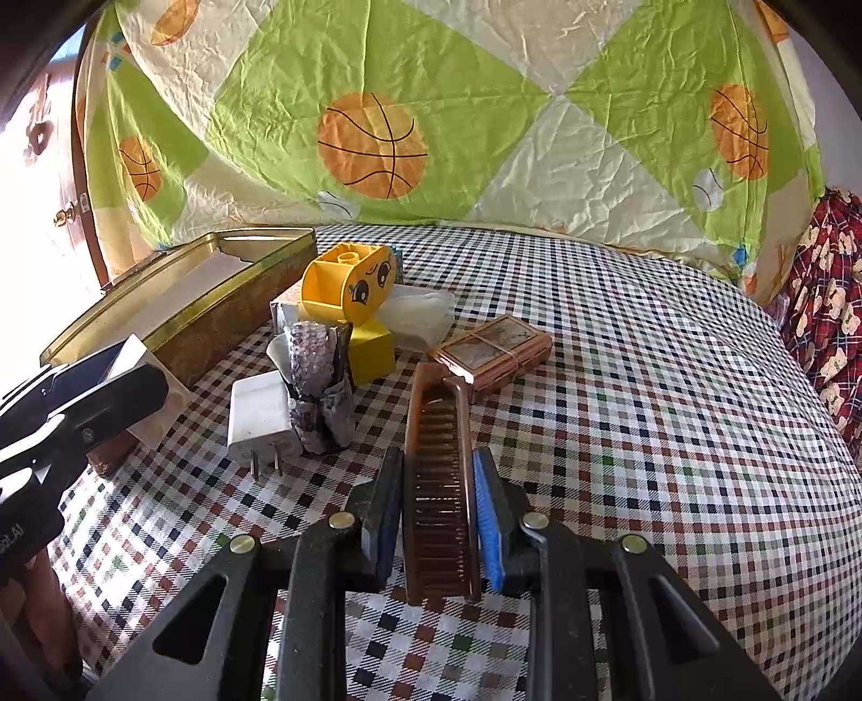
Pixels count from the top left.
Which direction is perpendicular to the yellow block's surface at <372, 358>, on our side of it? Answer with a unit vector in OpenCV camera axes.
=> (0.52, 0.46, -0.71)
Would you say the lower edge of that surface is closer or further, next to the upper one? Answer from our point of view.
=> Further.
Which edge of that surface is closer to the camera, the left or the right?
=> The left edge.
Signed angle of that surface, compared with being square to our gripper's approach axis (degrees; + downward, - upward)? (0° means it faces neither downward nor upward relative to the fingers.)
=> 22
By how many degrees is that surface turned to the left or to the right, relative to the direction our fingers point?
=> 34° to the right.
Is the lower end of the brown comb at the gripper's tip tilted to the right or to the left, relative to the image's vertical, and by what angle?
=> 1° to the right.
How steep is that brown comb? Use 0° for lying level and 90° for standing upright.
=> 11°.
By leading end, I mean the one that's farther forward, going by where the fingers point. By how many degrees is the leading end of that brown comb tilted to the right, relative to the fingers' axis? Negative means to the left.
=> -1
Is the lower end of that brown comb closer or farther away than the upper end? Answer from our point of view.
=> Closer.
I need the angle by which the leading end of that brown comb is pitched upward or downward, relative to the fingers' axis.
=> 36° upward.
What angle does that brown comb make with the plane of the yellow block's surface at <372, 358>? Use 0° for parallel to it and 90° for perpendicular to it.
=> 56°.
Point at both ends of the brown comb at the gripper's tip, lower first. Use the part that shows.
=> <441, 604> and <436, 361>
